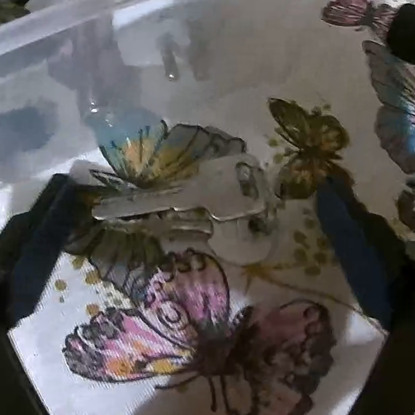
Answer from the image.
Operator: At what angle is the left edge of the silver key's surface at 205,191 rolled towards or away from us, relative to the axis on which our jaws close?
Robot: 6 degrees towards
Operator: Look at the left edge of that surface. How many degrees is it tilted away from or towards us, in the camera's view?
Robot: 8 degrees towards
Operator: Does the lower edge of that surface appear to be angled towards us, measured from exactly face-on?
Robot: yes
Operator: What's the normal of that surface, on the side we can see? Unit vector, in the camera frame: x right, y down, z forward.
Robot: [0.15, -0.19, -0.97]
